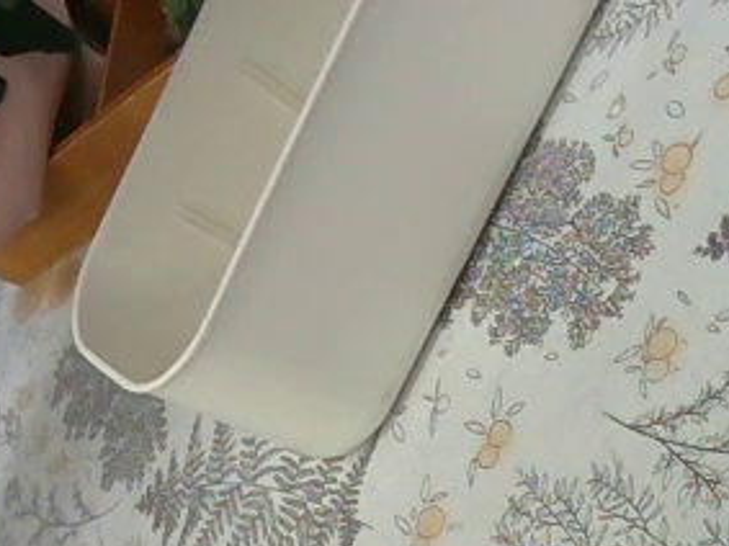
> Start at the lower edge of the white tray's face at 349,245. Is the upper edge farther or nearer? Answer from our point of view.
Nearer.
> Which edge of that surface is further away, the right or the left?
The right edge.
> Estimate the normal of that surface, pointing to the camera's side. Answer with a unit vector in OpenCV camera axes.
(0.55, 0.21, -0.81)
